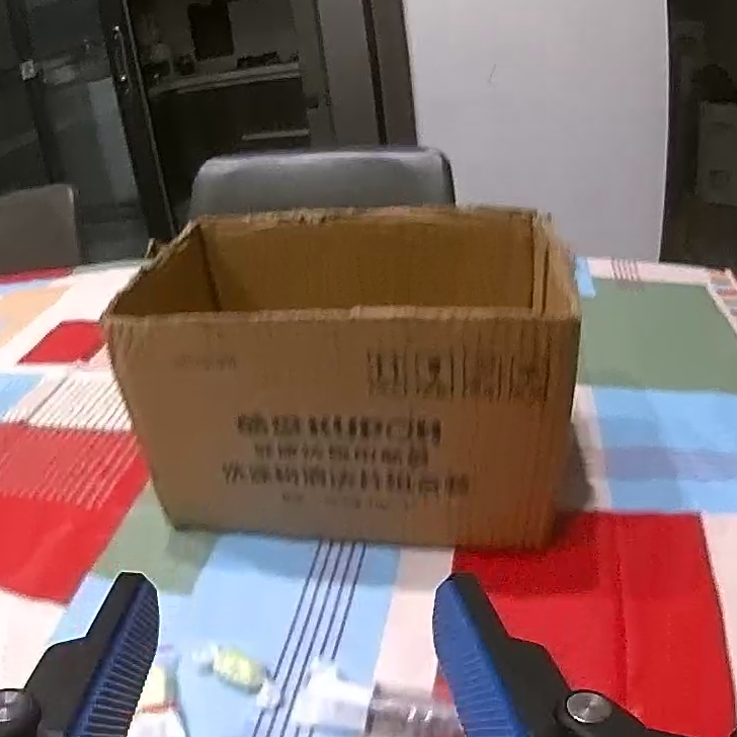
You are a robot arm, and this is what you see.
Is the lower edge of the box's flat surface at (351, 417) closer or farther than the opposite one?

Farther

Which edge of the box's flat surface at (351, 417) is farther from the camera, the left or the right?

Left

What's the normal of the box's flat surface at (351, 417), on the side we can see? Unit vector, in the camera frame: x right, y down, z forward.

[-0.14, 0.55, -0.82]

